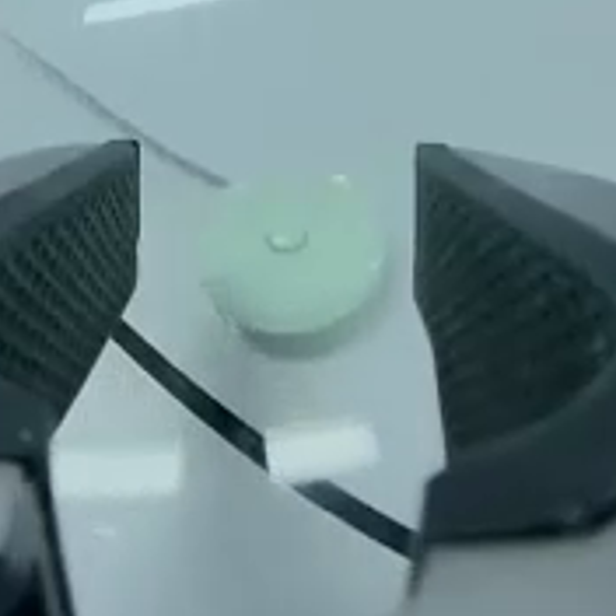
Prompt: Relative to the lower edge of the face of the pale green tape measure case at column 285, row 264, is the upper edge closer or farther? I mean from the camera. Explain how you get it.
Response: Normal (right, down, forward): x=-0.08, y=-0.37, z=-0.92
Result: Farther.

